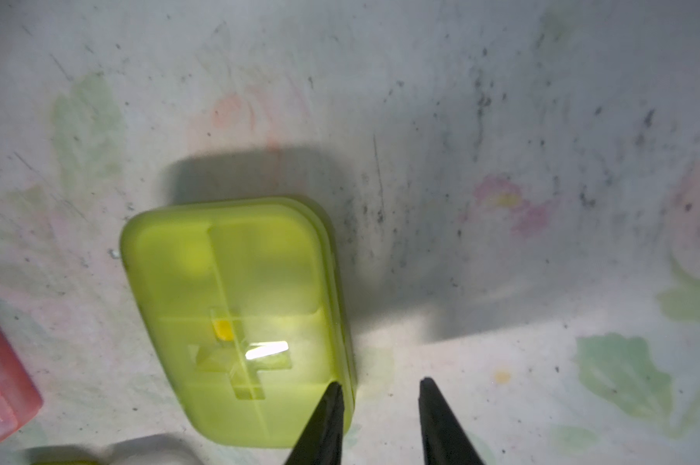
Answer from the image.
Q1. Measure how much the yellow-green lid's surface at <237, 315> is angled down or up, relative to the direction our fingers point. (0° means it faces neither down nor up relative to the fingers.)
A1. 9° up

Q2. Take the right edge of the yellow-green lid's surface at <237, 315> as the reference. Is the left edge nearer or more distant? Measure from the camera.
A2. more distant

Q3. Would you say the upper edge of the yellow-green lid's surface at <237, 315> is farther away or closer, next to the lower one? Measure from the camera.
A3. closer

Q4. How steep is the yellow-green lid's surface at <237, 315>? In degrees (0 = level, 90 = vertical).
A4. 2°

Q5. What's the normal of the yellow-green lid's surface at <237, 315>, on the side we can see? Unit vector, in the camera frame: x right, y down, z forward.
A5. [-0.19, 0.28, -0.94]

